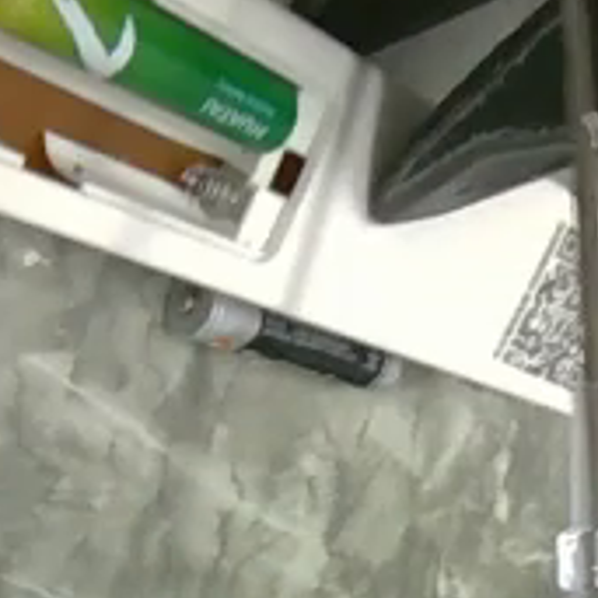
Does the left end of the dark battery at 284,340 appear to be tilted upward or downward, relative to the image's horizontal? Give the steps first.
Ends: left 165,303; right 397,375
Result: Upward
